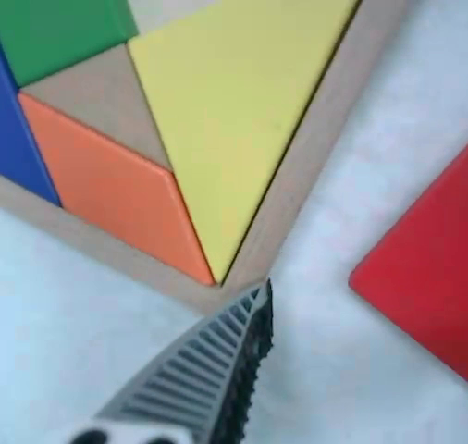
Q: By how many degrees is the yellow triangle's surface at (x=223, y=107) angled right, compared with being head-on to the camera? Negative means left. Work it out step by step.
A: Normal (right, down, forward): (-0.28, 0.23, -0.93)
Result: -18
